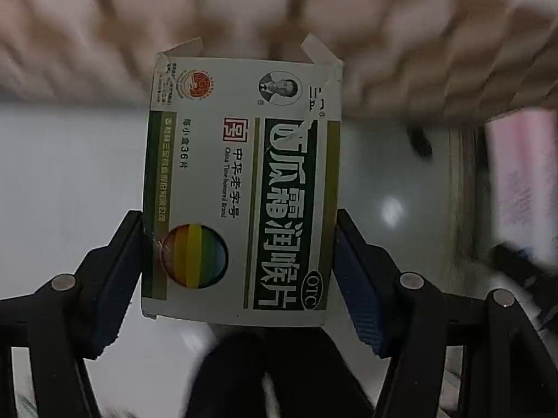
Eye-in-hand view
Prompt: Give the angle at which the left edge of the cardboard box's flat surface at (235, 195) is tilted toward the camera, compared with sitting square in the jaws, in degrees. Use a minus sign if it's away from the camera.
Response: -2

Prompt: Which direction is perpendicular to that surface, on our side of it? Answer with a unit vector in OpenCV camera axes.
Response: x=0.11, y=0.12, z=-0.99

